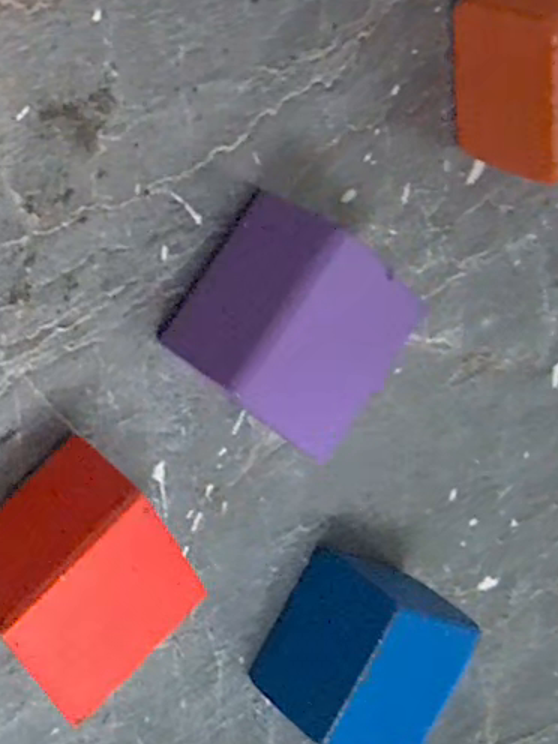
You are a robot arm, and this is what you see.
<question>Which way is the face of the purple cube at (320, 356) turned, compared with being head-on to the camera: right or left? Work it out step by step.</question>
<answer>Normal (right, down, forward): [0.73, 0.45, -0.51]
Result: Right.</answer>
